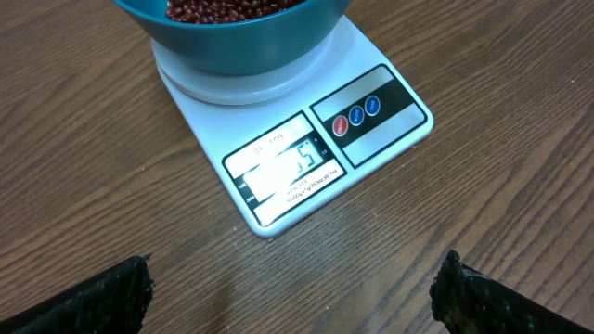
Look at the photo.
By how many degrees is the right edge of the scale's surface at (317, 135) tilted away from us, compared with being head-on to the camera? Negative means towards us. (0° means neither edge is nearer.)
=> 4
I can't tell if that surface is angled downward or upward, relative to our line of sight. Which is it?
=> Up
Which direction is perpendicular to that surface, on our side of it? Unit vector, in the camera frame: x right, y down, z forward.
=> x=0.00, y=-0.28, z=-0.96
